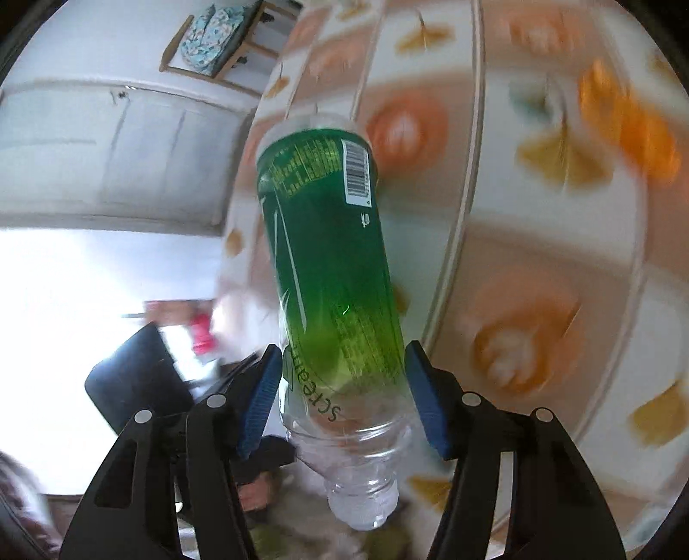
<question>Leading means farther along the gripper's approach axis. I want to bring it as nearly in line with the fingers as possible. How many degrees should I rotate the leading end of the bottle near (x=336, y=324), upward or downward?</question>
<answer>turn it 71° downward</answer>
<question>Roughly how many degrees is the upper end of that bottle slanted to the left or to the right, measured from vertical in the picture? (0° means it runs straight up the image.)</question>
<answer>8° to the left</answer>
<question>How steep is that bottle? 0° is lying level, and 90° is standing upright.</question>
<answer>4°</answer>
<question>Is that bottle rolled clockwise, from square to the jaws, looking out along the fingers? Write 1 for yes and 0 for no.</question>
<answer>0</answer>
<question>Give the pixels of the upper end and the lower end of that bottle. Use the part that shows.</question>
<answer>(x=308, y=115) and (x=369, y=529)</answer>
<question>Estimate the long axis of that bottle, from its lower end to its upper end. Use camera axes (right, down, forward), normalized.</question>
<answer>(-0.14, -0.99, 0.09)</answer>
